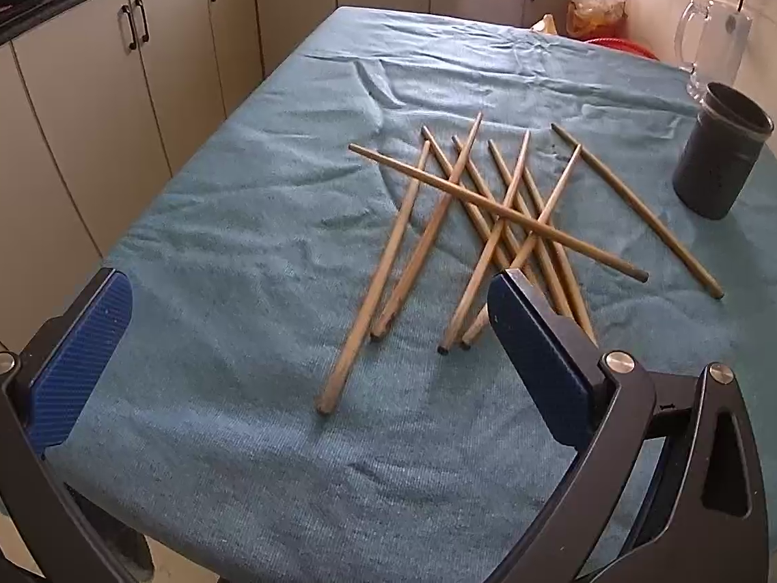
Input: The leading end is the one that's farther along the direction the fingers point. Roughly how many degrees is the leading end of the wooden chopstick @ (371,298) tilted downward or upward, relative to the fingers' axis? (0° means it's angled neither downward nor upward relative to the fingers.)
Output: Upward by 21 deg.
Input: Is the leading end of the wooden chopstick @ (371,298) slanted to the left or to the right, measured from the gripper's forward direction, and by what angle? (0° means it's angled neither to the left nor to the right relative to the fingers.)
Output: To the right by 25 deg.
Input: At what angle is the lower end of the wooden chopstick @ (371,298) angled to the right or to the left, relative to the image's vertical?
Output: To the left by 22 deg.
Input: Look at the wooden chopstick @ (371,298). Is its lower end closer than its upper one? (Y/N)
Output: Y
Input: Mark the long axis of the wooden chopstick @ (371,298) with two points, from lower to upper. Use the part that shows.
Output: (320,413) and (416,179)
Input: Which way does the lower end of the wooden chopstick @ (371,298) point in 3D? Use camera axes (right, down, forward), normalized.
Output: x=-0.27, y=0.76, z=-0.59
